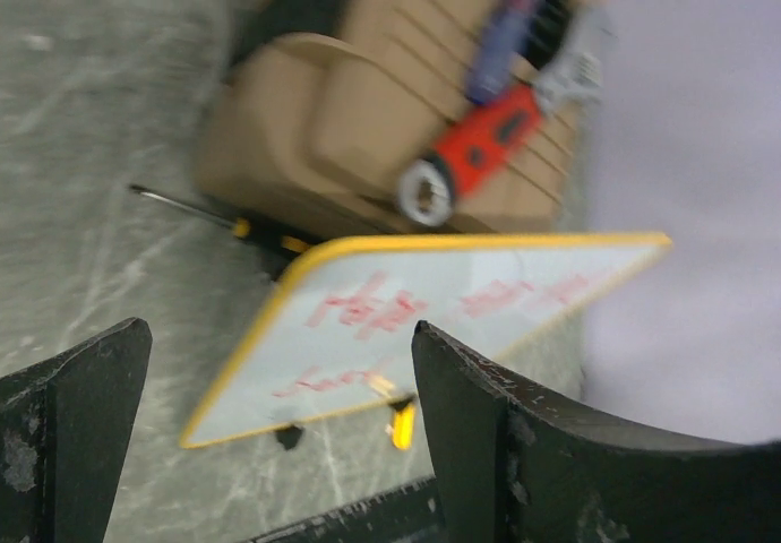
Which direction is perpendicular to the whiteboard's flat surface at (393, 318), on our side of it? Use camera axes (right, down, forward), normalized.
[0.41, 0.82, -0.40]

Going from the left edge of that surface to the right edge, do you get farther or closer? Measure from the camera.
farther

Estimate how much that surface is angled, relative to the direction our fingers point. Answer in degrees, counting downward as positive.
10

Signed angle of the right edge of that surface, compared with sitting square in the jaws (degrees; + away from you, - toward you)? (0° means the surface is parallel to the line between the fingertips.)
20

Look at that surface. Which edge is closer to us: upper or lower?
the upper edge

